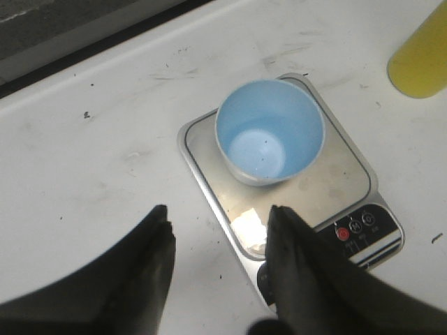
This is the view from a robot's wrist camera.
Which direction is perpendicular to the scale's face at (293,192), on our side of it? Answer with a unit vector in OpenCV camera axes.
x=0.04, y=-0.21, z=-0.98

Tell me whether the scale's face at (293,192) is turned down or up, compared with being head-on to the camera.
Up.

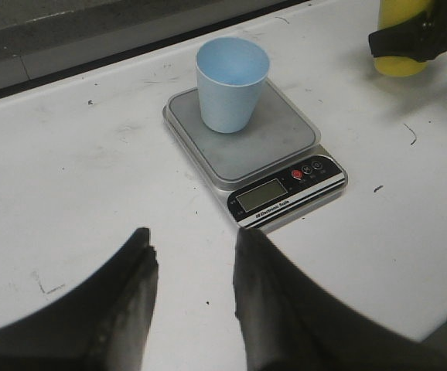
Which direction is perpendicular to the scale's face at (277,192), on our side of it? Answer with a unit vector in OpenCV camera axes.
x=0.16, y=-0.45, z=-0.88

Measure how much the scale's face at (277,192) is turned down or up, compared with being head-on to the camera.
Up by 27 deg.

